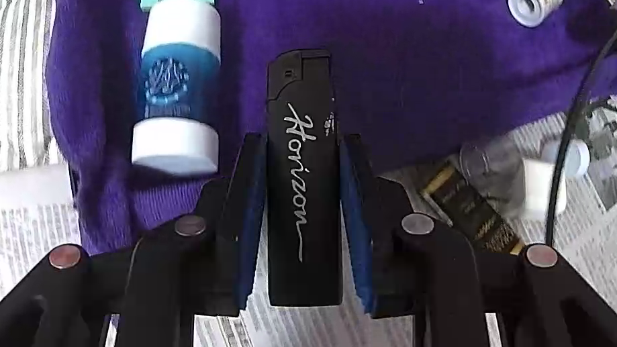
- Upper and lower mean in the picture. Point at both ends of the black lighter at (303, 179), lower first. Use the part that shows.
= (308, 306) and (297, 51)
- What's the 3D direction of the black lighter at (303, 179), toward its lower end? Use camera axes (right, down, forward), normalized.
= (0.05, 0.99, -0.15)
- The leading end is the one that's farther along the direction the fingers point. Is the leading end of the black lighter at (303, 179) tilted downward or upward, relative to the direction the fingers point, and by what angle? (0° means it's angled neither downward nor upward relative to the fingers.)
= up by 48 degrees
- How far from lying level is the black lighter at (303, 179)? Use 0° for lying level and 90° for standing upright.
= 6 degrees
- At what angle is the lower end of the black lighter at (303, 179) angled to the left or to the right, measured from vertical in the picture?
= right by 3 degrees
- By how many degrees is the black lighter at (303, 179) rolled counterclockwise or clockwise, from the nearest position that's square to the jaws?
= CCW by 3 degrees
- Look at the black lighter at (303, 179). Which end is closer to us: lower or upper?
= lower
